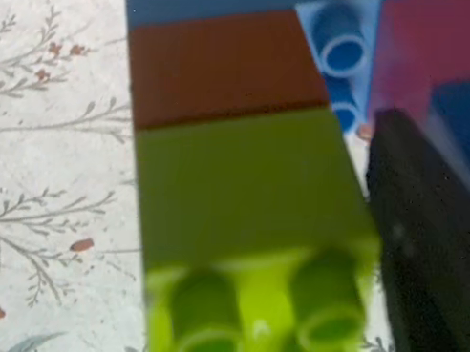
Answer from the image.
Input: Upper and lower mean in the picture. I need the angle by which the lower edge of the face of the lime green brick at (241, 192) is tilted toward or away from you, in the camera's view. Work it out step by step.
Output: Normal (right, down, forward): x=0.03, y=-0.56, z=-0.83
Result: toward me by 33°
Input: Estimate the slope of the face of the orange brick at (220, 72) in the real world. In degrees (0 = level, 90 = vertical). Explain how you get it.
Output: Normal (right, down, forward): x=0.03, y=-0.56, z=-0.83
Up: x=0.19, y=0.79, z=-0.58
Result: 87°
